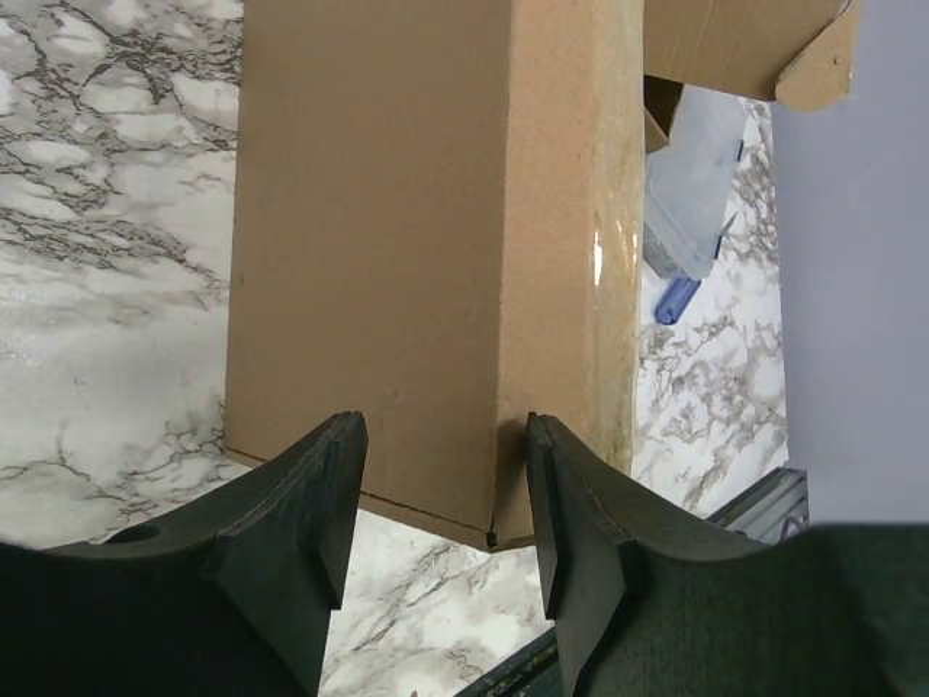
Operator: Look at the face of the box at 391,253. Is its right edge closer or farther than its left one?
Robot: closer
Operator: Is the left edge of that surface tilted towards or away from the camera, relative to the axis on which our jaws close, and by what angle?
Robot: away by 46°
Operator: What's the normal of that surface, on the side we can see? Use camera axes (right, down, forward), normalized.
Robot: x=-0.72, y=-0.05, z=-0.69
